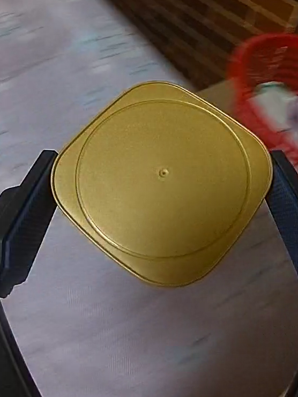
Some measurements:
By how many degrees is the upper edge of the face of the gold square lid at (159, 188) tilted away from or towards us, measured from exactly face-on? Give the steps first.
Normal (right, down, forward): [0.00, -0.31, -0.95]
Result: 20 degrees away from us
